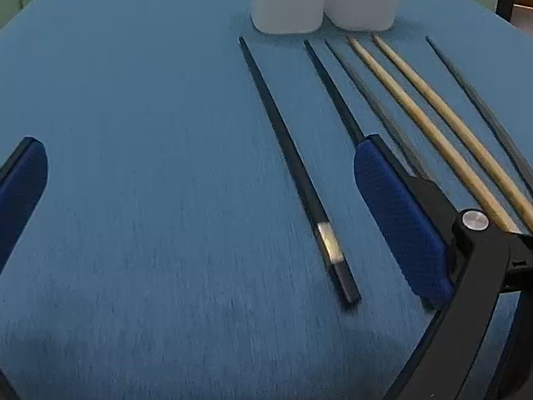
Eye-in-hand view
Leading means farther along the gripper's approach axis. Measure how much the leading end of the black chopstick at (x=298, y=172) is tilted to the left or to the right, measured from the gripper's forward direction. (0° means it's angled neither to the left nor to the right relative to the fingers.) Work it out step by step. Ends: upper (x=239, y=36); lower (x=353, y=306)
Axis, lower to upper (right, down, forward): [-0.22, -0.73, 0.65]
Fingers: [-0.16, -0.65, 0.75]
Result: Left by 4°.
